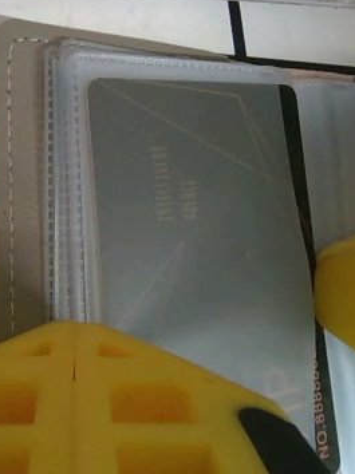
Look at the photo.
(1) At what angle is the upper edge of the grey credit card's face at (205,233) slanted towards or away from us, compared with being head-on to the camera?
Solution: away by 3 degrees
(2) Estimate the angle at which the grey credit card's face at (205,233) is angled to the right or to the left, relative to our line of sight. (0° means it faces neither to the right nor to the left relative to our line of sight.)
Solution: right by 38 degrees
